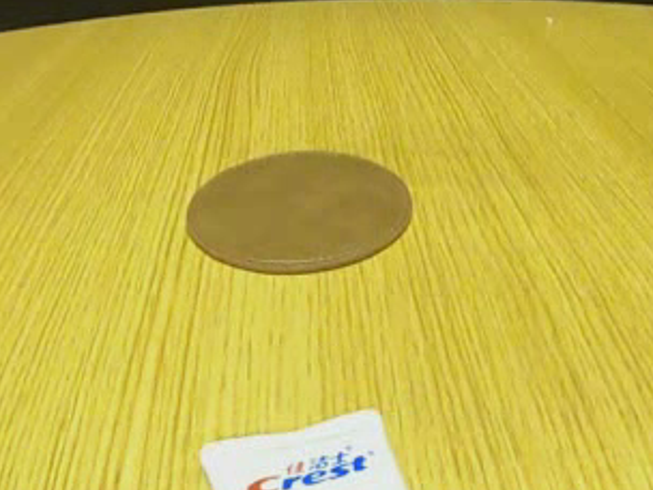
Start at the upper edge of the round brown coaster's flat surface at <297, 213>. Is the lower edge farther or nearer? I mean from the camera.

Nearer.

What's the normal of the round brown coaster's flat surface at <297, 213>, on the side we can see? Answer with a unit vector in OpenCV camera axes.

(-0.04, -0.80, -0.59)

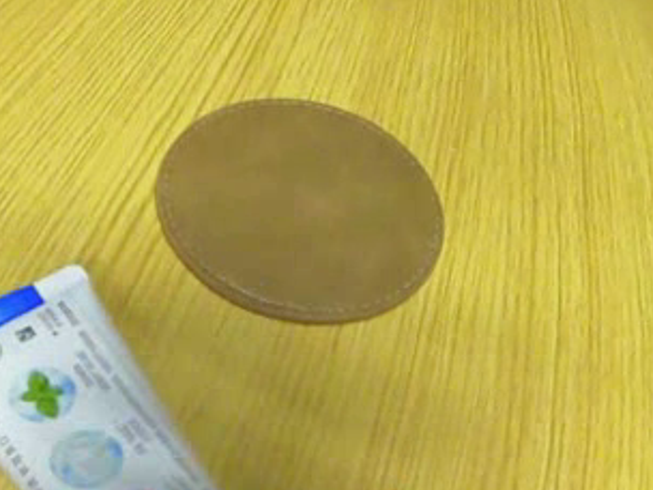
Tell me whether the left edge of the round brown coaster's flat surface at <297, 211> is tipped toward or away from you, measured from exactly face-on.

Toward.

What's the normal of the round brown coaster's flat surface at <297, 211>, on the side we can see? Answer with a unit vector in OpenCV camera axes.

(0.23, -0.56, -0.79)

